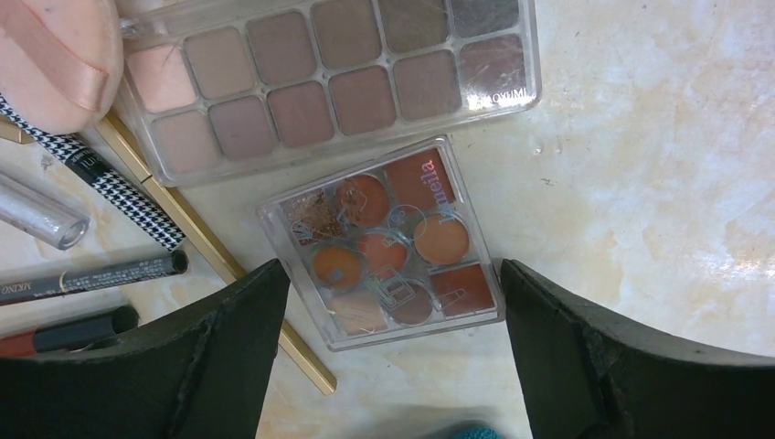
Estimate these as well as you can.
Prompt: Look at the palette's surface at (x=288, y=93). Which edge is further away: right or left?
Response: Left.

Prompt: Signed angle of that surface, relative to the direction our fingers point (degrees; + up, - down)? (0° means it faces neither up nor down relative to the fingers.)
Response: 30

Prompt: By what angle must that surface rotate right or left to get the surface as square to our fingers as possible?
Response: Turn it 5 degrees right.

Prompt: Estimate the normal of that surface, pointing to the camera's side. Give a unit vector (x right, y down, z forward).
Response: [-0.08, 0.34, -0.94]

